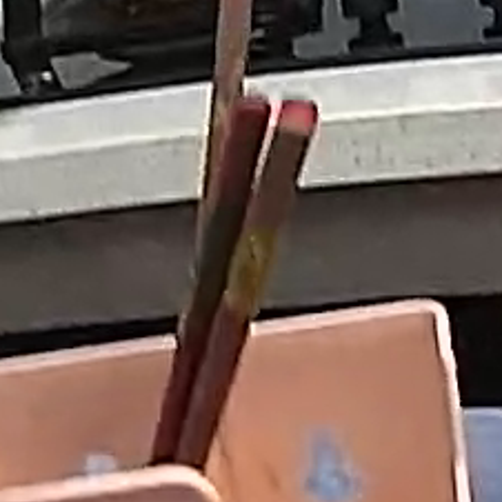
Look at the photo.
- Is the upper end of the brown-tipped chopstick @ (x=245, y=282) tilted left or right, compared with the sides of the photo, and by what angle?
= Right by 17°
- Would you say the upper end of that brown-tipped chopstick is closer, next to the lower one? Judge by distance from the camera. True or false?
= True
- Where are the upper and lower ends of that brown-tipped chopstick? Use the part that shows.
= (x=303, y=99) and (x=188, y=466)
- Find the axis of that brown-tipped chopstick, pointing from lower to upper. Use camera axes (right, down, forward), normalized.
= x=0.27, y=-0.86, z=-0.43
